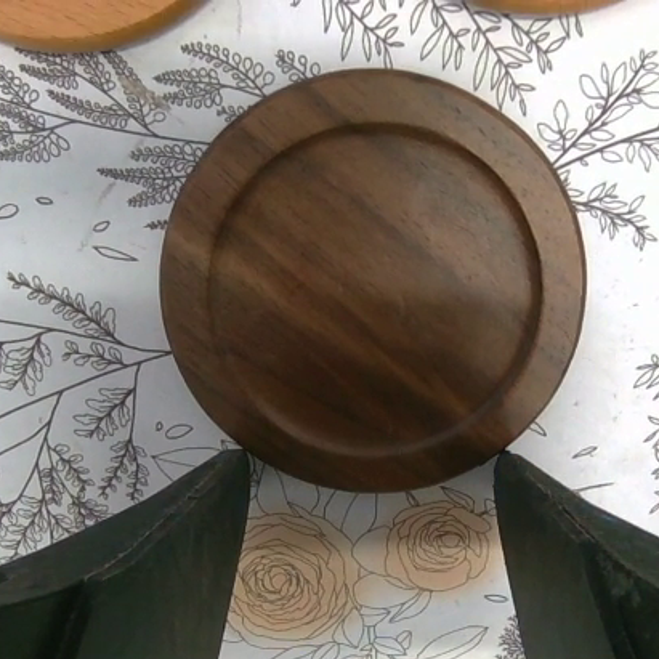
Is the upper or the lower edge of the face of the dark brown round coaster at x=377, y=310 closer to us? upper
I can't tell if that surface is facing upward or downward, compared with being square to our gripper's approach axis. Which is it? up
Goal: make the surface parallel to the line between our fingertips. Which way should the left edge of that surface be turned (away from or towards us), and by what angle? turn it 1° away from us
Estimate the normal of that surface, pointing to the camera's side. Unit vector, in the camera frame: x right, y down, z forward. [-0.06, 0.21, -0.97]
